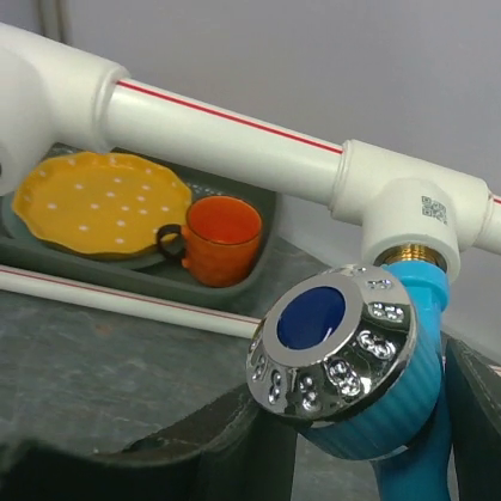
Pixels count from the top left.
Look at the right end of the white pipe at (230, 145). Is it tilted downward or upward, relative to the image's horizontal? down
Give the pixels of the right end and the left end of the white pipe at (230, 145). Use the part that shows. (336, 179) and (107, 106)
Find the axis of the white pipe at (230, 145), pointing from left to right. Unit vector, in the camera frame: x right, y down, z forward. x=0.97, y=0.25, z=0.00
